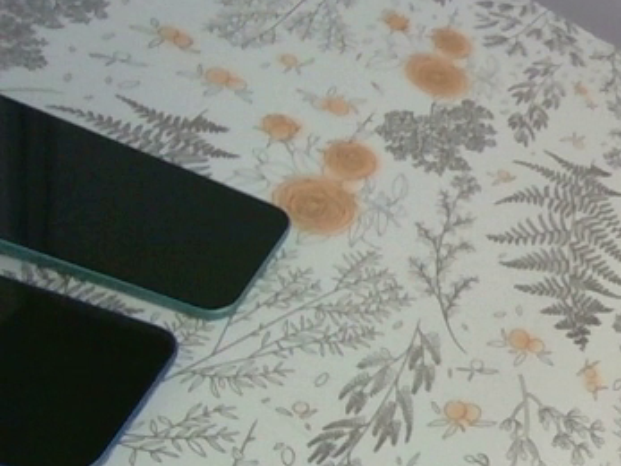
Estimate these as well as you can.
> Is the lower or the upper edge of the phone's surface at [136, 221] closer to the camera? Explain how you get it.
Normal (right, down, forward): (0.17, -0.60, -0.78)
Result: lower
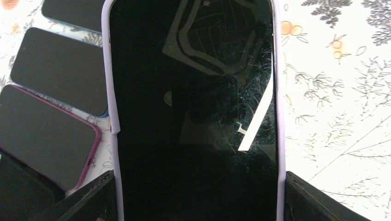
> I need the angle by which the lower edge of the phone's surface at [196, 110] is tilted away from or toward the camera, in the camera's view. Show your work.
Normal (right, down, forward): (-0.02, 0.01, -1.00)
Result: 1° away
